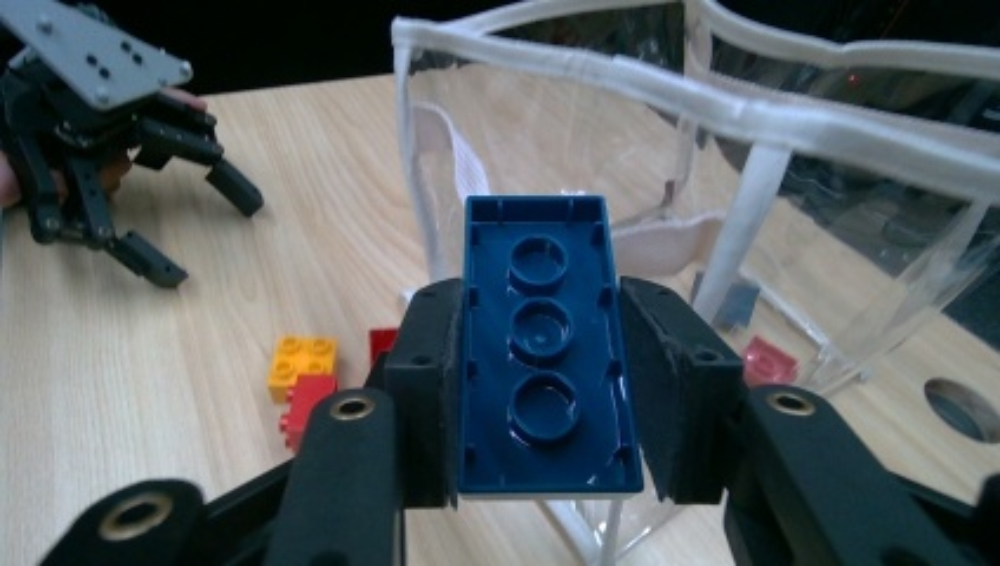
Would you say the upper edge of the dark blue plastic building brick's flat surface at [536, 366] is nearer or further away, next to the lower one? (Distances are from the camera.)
further away
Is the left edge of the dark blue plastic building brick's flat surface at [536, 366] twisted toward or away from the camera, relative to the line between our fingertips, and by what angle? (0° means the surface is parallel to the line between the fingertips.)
0 deg
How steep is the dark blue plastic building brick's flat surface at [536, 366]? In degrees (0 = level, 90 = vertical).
16 deg
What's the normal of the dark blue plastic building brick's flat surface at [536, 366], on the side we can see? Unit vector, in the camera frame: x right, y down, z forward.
x=0.01, y=-0.49, z=-0.87
